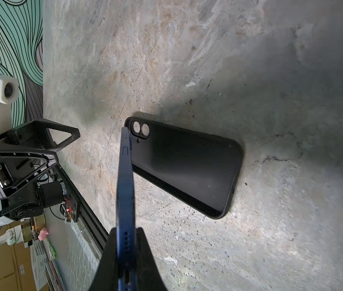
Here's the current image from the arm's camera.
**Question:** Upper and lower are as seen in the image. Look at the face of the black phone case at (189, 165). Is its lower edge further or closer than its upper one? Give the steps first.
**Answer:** Normal (right, down, forward): (-0.57, 0.12, -0.81)
Result: further

